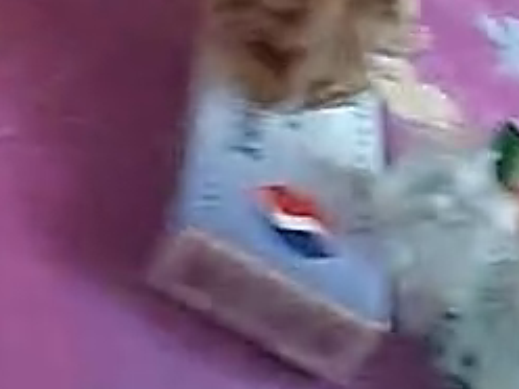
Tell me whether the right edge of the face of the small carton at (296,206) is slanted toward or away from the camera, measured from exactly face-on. away from the camera
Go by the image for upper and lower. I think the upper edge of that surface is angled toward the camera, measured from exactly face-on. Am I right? nope
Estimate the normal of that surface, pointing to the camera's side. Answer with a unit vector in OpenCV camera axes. [0.53, -0.65, -0.54]
